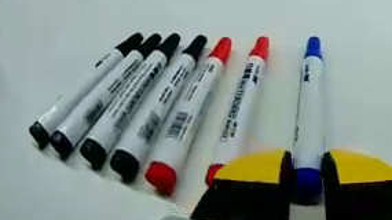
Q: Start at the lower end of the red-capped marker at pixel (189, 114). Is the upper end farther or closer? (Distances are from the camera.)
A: farther
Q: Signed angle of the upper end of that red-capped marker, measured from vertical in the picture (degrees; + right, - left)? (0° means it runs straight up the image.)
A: 26
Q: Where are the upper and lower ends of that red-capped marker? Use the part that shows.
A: (228, 38) and (154, 190)
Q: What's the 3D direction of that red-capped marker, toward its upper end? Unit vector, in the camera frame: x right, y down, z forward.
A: [0.33, -0.68, 0.66]
